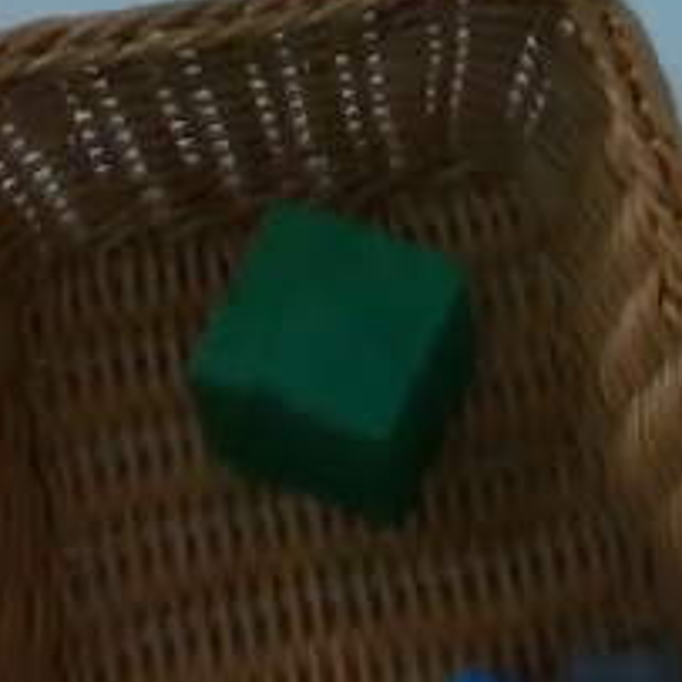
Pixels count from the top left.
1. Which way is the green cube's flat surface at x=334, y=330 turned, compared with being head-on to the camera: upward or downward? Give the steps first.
Normal (right, down, forward): x=-0.07, y=-0.46, z=-0.88
Result: up
